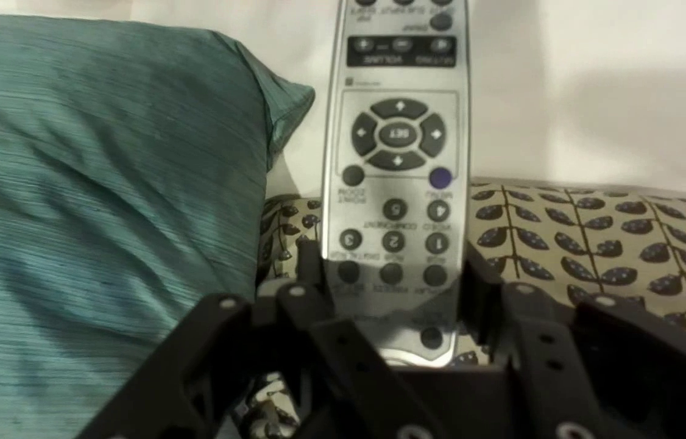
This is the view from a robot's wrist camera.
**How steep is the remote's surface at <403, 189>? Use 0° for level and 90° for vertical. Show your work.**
Normal (right, down, forward): x=-0.01, y=-0.02, z=-1.00
Up: x=-0.15, y=0.29, z=-0.94
Result: 20 deg

